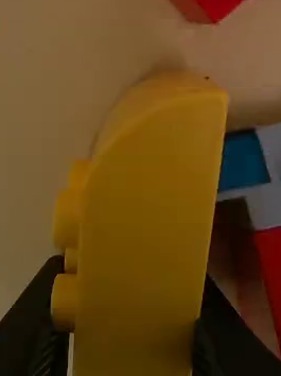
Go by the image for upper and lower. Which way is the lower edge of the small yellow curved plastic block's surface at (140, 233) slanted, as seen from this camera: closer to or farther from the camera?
Farther
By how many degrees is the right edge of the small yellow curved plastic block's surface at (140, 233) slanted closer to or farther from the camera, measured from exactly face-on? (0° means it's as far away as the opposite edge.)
1° farther
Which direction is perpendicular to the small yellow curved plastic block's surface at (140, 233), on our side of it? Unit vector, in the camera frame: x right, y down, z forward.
[0.02, 0.27, -0.96]
